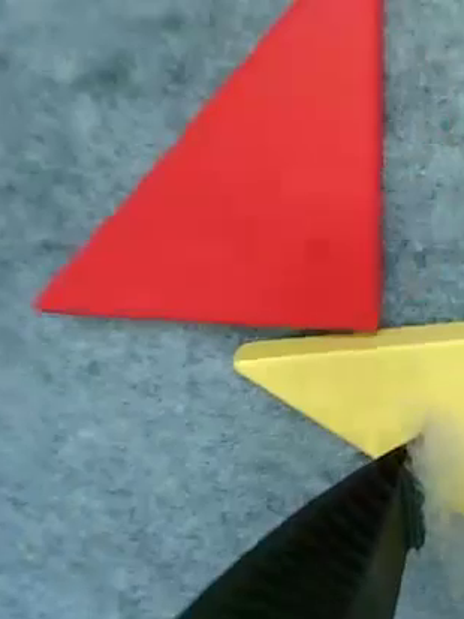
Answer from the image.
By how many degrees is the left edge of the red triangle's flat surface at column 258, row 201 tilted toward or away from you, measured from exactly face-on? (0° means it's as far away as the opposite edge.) away from me by 17°
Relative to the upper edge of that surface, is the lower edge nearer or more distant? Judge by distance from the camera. more distant
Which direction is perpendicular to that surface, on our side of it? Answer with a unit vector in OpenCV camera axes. x=-0.31, y=0.39, z=-0.87
